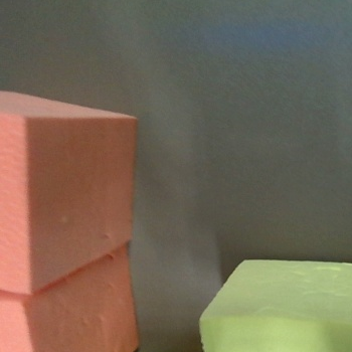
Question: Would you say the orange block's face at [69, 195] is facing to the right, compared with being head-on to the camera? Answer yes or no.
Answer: Yes.

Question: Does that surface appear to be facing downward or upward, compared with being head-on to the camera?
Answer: Down.

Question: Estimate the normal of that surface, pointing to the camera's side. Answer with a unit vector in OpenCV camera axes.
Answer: (0.91, 0.16, -0.37)

